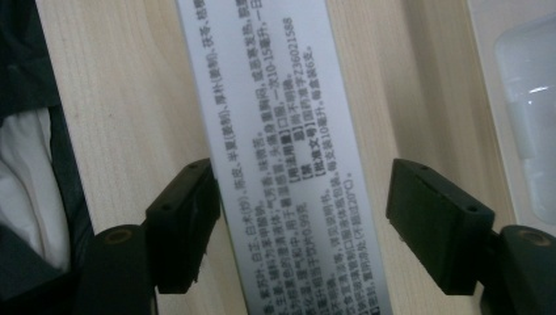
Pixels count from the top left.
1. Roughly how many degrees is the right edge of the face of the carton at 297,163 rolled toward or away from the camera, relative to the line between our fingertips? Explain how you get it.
Normal (right, down, forward): (0.07, 0.05, -1.00)
Line between the fingertips: (1.00, 0.01, 0.01)
Result: away by 3°
